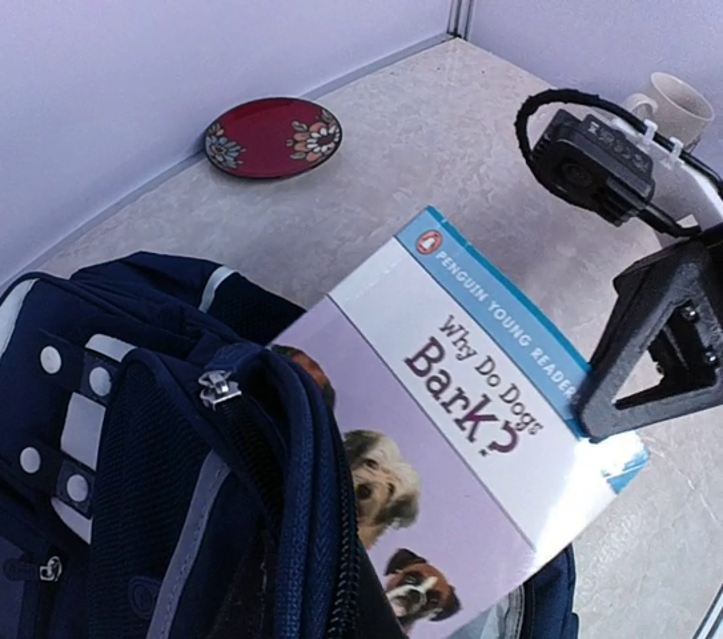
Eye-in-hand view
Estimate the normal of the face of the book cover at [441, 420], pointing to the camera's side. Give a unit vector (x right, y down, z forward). x=-0.25, y=-0.26, z=-0.93
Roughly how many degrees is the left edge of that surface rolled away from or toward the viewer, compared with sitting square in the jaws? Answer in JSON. {"direction": "away", "degrees": 21}
